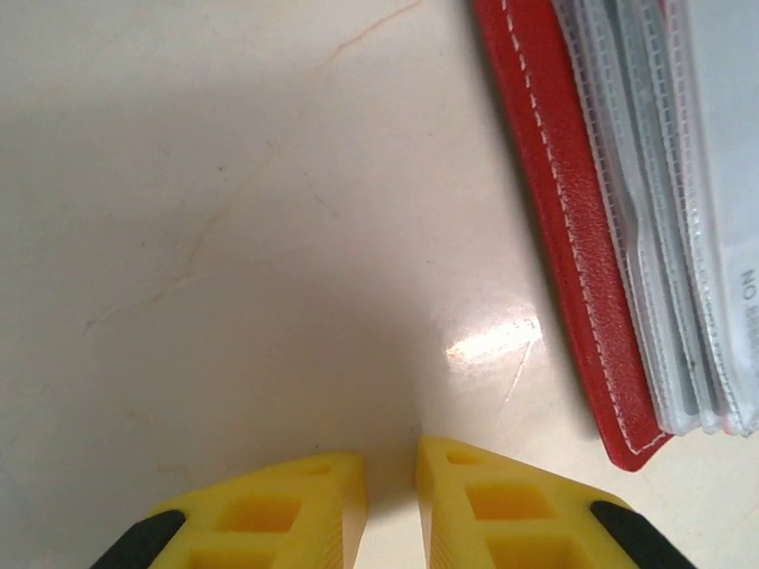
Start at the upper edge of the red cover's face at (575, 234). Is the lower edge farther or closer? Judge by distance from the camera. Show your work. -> Normal (right, down, forward): [0.25, 0.25, -0.93]
Result: farther
